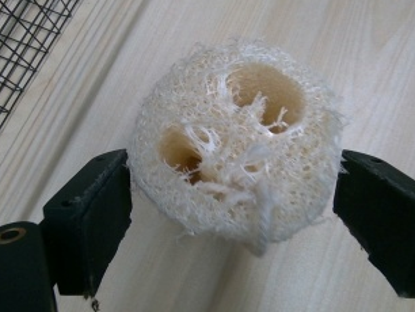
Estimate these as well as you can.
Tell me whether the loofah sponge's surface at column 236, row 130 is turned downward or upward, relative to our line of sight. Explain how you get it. Normal (right, down, forward): [-0.09, -0.37, -0.92]
Result: Up.
